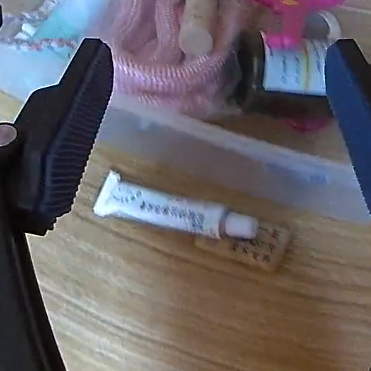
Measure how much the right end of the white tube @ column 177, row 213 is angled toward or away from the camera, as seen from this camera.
Toward by 32°.
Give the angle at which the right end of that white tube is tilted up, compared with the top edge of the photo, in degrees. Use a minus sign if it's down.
-13
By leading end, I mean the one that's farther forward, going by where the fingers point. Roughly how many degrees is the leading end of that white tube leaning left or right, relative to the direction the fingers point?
Left by 64°.
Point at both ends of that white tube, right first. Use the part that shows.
column 258, row 228 and column 98, row 192
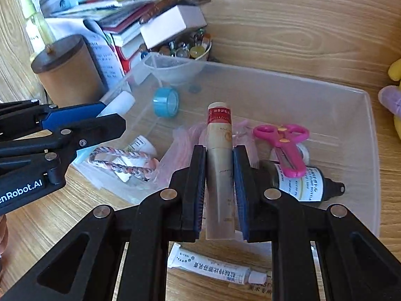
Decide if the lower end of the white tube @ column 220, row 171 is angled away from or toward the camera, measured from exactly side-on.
Toward.
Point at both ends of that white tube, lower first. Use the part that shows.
column 220, row 239 and column 220, row 102
